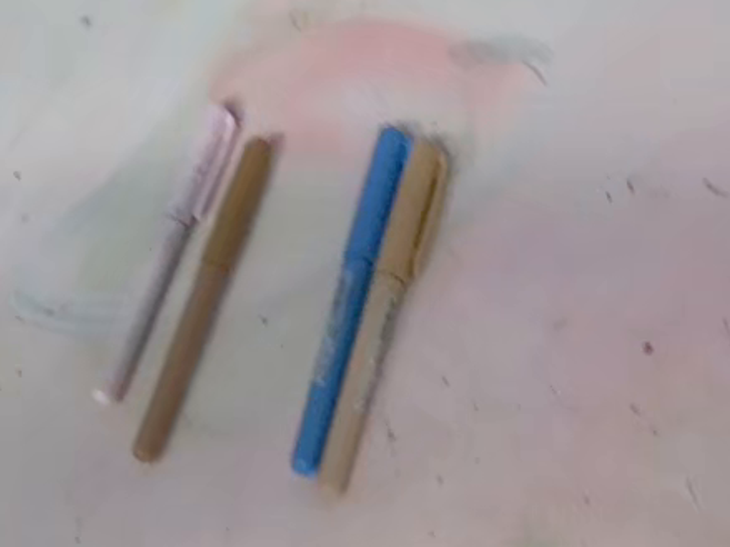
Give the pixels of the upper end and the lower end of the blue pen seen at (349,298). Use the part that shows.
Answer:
(396,126) and (301,475)
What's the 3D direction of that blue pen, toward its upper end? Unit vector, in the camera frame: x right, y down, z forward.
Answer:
[0.25, -0.89, 0.38]
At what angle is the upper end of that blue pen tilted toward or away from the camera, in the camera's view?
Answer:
21 deg away
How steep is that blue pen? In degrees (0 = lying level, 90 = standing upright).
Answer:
1 deg
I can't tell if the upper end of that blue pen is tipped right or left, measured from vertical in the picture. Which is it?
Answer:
right
